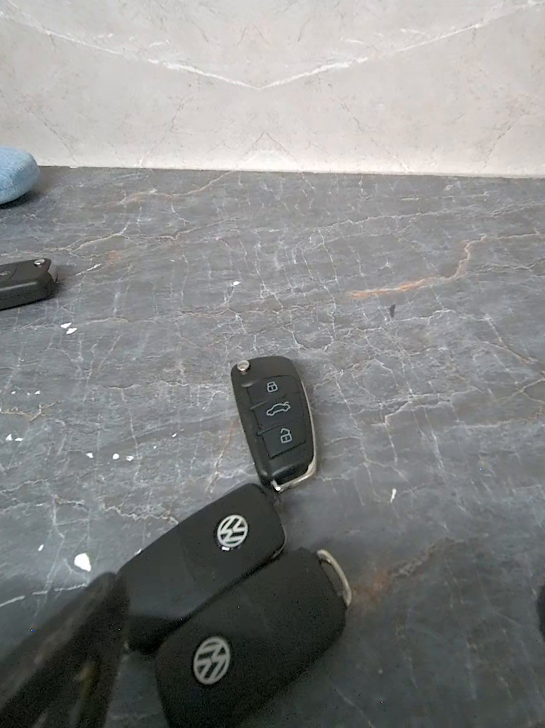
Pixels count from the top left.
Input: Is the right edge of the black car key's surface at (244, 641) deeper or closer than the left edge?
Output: closer
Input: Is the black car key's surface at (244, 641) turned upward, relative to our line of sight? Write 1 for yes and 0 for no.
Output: 1
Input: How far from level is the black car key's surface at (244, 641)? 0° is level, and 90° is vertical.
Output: 2 degrees
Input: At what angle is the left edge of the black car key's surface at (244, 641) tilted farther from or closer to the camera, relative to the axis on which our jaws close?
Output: farther from the camera by 3 degrees
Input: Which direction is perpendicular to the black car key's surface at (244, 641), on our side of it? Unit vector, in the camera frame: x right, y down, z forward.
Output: (-0.16, -0.64, -0.75)
